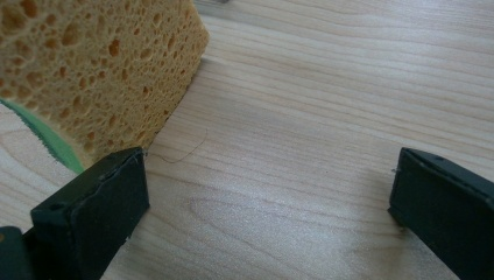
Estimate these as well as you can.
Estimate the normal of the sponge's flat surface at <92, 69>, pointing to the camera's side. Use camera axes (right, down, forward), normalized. [0.90, 0.36, -0.23]
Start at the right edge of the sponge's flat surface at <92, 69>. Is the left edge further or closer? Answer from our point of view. Closer
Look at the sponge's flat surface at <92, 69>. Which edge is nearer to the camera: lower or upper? Upper
